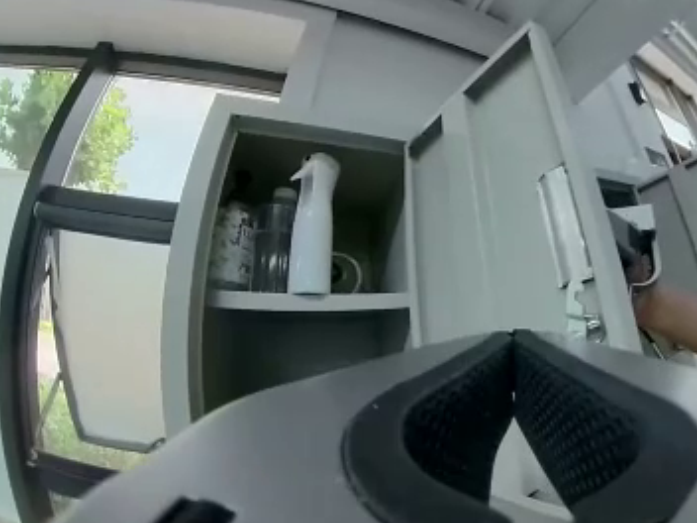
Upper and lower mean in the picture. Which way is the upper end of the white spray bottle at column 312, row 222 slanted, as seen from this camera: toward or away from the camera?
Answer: Away from the camera
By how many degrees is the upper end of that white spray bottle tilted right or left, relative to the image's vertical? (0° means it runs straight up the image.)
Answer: 5° right
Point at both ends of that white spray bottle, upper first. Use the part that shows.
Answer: column 321, row 153 and column 308, row 294
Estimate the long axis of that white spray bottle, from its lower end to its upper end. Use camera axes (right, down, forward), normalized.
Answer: (0.01, -0.97, 0.25)
